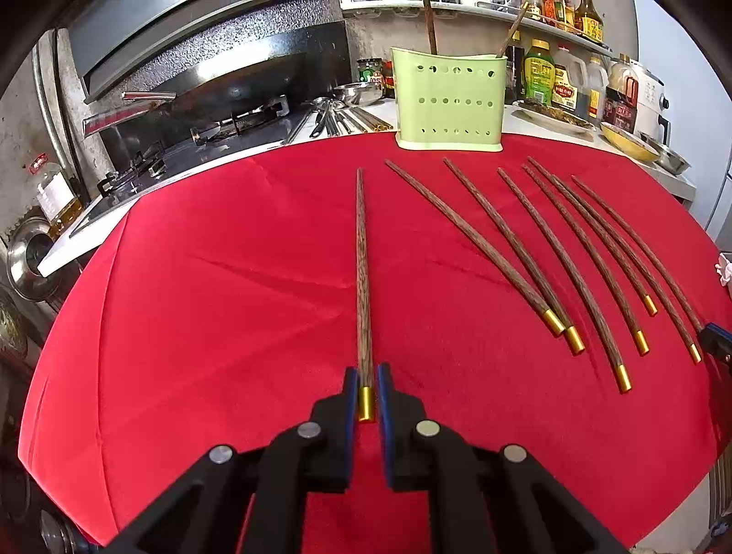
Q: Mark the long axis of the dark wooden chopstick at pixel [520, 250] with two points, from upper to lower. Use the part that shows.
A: [443, 158] and [581, 352]
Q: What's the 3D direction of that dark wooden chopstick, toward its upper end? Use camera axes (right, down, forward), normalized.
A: (-0.12, -0.69, 0.71)
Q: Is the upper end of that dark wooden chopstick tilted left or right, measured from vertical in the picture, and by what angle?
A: 35 degrees left
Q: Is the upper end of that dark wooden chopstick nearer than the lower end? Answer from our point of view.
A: No
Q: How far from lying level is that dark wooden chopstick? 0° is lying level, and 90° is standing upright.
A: 1 degree
